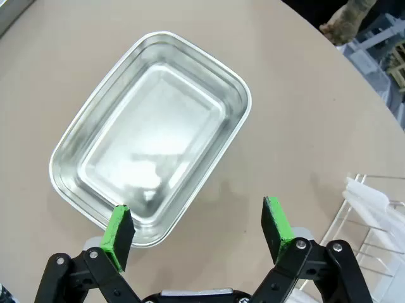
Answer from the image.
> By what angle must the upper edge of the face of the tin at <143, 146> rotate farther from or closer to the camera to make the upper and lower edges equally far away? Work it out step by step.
Normal (right, down, forward): x=0.17, y=-0.12, z=-0.98
Result: turn it 8 degrees closer to the camera
